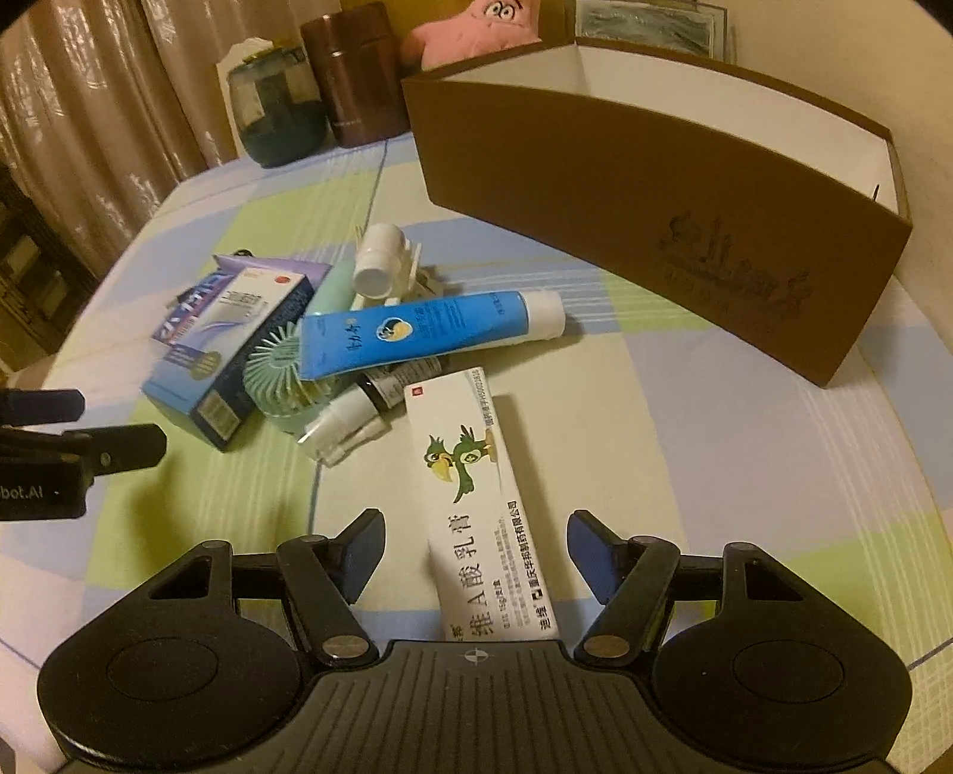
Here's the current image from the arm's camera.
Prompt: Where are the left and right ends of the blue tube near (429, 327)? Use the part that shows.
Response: (296, 353) and (563, 308)

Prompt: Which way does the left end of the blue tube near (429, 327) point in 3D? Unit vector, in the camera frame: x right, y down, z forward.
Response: (-0.98, 0.16, -0.07)

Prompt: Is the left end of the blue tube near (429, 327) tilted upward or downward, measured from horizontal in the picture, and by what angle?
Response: 10° downward

